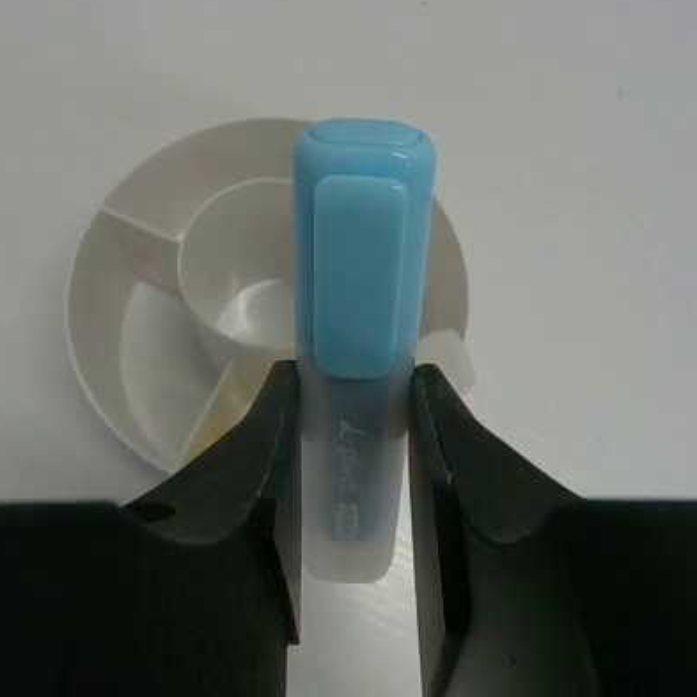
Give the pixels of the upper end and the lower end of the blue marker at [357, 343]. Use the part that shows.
[361, 119] and [353, 580]
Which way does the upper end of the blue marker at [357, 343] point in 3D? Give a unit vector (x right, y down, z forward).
(0.01, -0.78, -0.63)
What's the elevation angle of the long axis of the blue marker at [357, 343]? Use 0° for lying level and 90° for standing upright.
56 degrees
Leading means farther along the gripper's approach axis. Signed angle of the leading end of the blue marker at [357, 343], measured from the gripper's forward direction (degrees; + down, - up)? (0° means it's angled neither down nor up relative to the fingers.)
-75
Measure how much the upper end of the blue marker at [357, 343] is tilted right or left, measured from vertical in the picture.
right by 1 degree
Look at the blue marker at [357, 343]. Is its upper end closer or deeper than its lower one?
closer
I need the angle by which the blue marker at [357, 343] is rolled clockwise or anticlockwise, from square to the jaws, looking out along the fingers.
clockwise by 2 degrees
